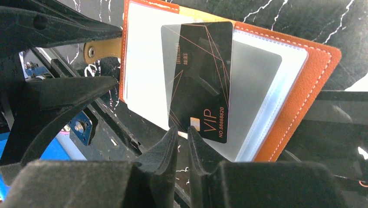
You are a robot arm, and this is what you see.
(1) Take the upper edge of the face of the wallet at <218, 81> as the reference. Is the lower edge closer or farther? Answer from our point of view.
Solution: farther
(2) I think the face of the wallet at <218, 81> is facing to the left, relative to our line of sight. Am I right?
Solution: yes
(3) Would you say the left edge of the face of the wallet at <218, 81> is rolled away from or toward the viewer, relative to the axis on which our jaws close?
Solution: away
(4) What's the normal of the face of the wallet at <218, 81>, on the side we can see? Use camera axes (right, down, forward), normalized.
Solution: [-0.51, 0.33, -0.79]
